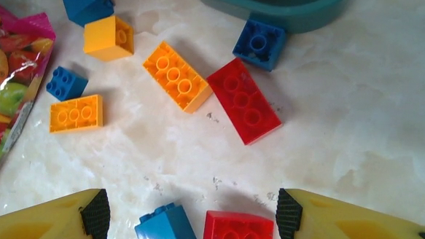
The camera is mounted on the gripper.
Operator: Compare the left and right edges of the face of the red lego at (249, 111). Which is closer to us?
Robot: right
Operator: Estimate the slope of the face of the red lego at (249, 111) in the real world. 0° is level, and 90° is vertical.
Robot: 3°
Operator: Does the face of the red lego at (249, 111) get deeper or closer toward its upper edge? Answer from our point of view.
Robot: deeper
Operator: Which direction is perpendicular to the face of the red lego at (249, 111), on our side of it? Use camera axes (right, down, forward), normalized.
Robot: [-0.35, -0.14, -0.92]
